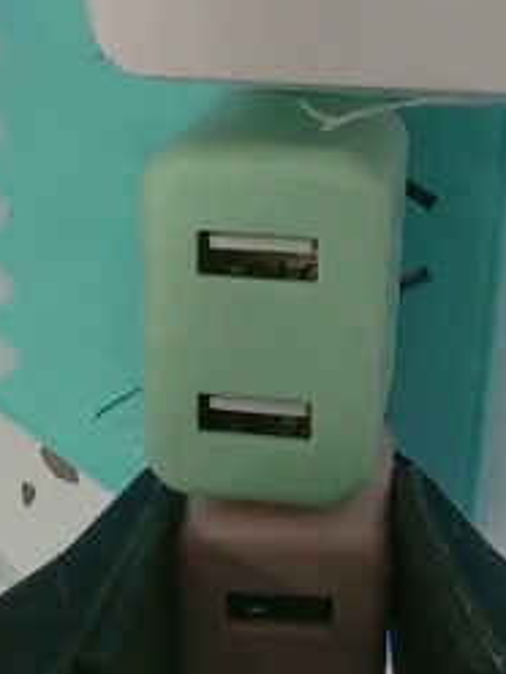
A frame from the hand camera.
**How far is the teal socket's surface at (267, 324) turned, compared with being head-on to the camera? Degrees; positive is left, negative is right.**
7

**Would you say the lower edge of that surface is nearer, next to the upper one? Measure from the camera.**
no

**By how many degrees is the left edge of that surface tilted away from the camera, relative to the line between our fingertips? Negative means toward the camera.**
5

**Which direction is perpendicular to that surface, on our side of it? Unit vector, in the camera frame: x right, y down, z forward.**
[-0.13, 0.37, -0.92]

